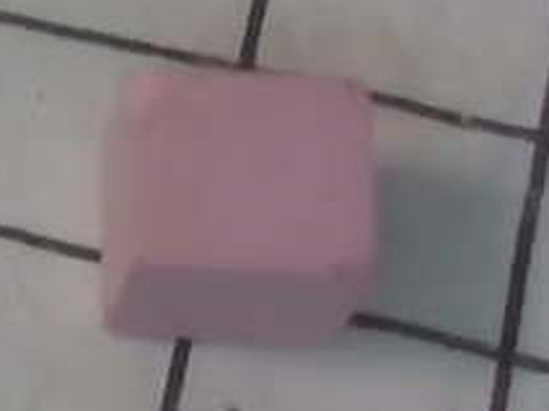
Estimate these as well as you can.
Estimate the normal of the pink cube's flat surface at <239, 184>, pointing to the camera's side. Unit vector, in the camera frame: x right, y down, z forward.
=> [0.17, -0.35, -0.92]
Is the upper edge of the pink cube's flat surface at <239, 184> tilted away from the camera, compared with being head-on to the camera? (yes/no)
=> Yes.
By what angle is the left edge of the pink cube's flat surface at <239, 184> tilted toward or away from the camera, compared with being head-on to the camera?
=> Toward the camera by 10 degrees.
